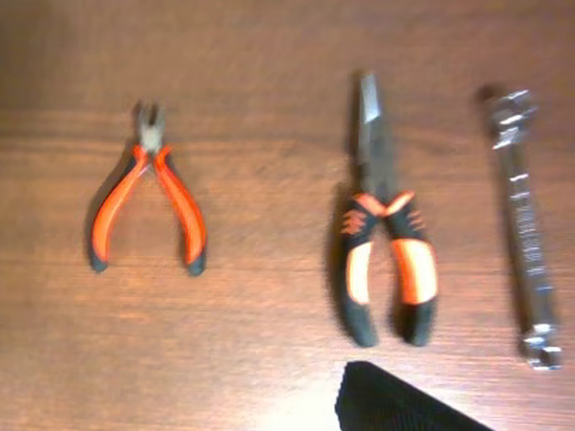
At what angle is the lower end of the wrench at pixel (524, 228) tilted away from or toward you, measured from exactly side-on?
0 deg
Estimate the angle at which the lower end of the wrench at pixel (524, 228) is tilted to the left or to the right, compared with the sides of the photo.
10 deg right
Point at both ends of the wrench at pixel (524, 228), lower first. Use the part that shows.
(549, 370) and (501, 95)
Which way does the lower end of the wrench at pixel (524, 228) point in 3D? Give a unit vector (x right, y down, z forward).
x=0.11, y=0.99, z=-0.07
